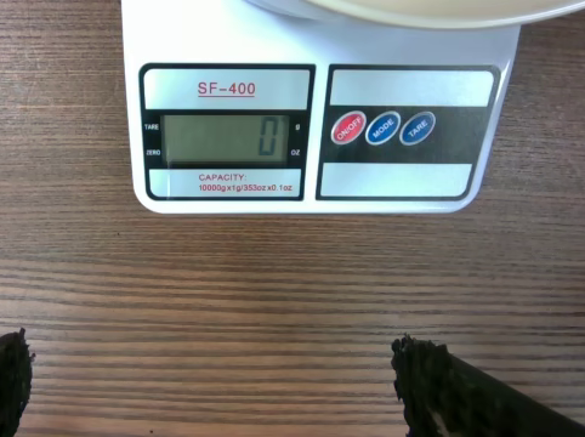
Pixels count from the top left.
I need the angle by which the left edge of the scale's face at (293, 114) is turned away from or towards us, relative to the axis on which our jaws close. Towards us by 2°
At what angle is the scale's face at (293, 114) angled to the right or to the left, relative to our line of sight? To the right by 11°
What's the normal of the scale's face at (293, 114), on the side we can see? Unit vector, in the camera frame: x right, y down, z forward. [0.19, 0.37, -0.91]
